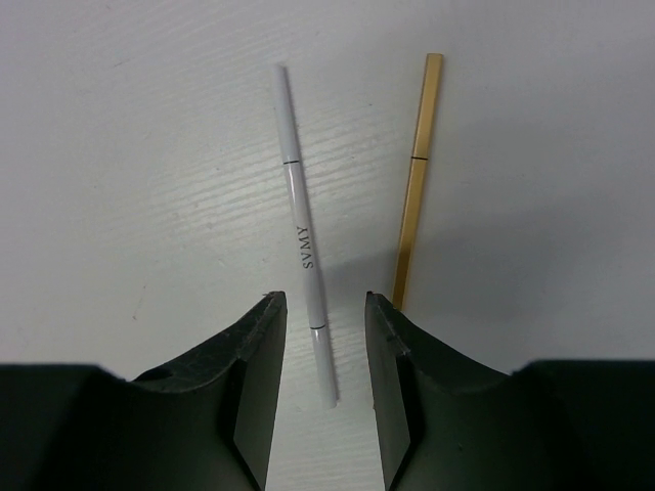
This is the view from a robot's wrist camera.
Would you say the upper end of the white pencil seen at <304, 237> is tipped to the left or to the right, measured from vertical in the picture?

left

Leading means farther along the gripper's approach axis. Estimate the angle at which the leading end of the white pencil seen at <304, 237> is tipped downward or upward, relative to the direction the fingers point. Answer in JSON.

{"direction": "up", "degrees": 50}

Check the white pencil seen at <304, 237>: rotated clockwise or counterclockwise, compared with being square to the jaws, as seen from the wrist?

CCW

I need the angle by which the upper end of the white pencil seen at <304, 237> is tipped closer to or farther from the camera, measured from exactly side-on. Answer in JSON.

{"direction": "closer", "degrees": 9}

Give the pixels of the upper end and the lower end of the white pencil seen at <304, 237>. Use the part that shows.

<276, 64> and <332, 407>

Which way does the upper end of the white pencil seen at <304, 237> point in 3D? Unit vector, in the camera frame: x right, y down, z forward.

(-0.15, -0.98, -0.15)

